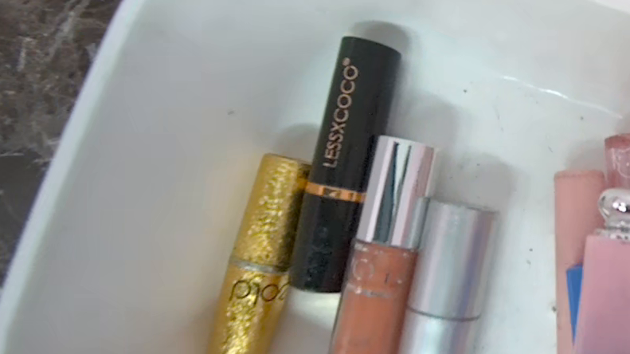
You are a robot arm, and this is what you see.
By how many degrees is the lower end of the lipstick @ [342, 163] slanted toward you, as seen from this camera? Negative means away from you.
-2
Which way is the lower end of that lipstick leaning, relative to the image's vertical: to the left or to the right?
left
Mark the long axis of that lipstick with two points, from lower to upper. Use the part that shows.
[307, 291] and [375, 41]
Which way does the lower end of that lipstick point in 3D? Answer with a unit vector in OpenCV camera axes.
(-0.24, 0.97, 0.06)
